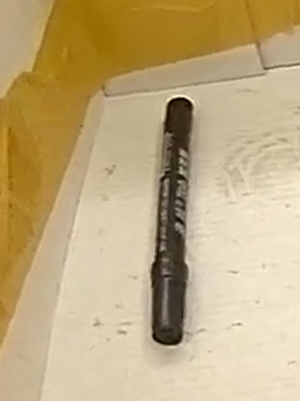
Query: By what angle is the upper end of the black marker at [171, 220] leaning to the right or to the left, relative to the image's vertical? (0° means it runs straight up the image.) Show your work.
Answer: Ends: upper [179, 97]; lower [168, 344]
Result: to the right by 3°
